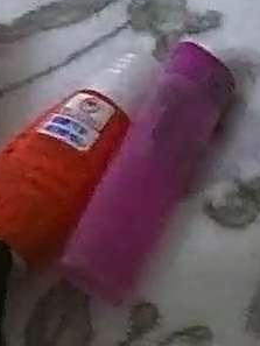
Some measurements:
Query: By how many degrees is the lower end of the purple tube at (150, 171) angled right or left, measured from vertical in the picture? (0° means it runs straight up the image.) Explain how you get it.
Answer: Ends: lower (87, 293); upper (215, 52)
Result: left by 28 deg
